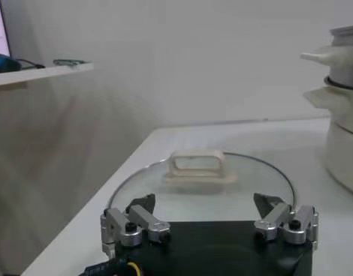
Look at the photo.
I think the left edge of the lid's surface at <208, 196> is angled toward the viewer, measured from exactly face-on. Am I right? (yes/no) No
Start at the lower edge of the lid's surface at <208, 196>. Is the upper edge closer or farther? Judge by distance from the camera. Farther
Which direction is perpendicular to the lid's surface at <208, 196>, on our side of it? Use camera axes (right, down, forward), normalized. [-0.13, -0.93, -0.34]
